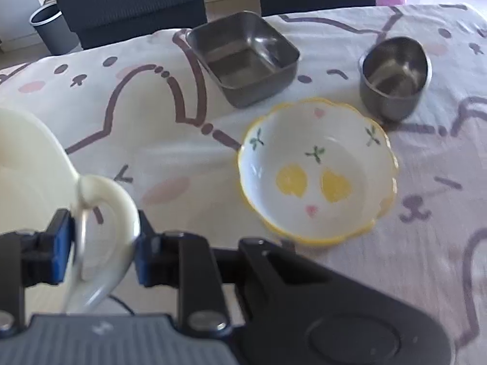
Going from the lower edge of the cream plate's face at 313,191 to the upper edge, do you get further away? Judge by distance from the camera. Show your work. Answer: Normal (right, down, forward): x=-0.06, y=-0.49, z=-0.87
Result: yes
